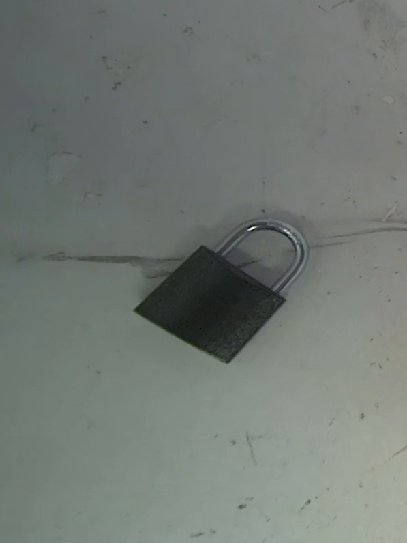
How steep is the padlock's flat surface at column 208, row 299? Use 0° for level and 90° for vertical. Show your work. Normal (right, down, forward): (-0.16, -0.10, -0.98)
Up: (-0.18, -0.06, -0.98)
Result: 2 degrees
